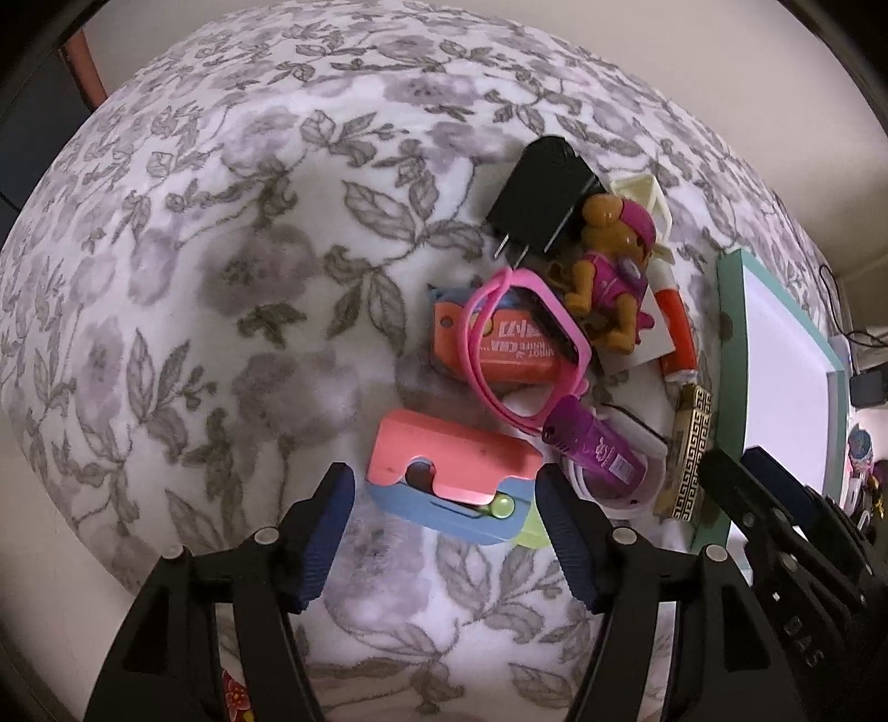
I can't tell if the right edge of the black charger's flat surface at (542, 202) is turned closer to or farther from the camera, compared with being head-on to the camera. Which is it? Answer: Closer
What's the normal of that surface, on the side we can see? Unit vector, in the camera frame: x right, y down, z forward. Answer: (-0.41, 0.13, -0.90)
